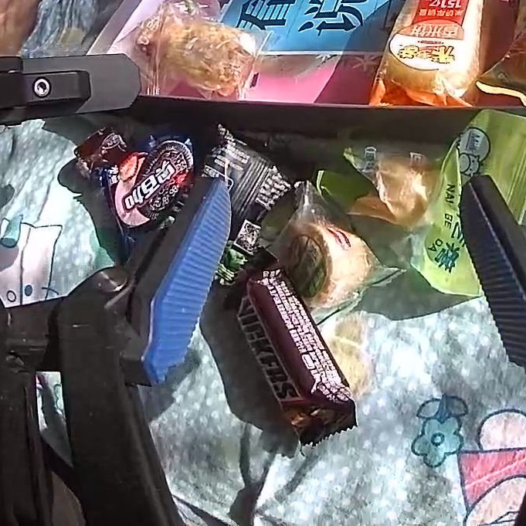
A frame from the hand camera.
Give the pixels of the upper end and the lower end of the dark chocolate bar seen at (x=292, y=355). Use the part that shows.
(x=254, y=272) and (x=334, y=435)

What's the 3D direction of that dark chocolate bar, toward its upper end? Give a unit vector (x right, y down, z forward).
x=-0.35, y=-0.83, z=0.44

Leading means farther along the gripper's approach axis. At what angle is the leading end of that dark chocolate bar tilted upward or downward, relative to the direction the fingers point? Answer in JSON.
{"direction": "up", "degrees": 27}

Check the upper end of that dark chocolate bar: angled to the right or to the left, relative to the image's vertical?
left

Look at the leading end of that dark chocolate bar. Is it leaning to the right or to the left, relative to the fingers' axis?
left

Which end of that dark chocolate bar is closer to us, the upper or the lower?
lower

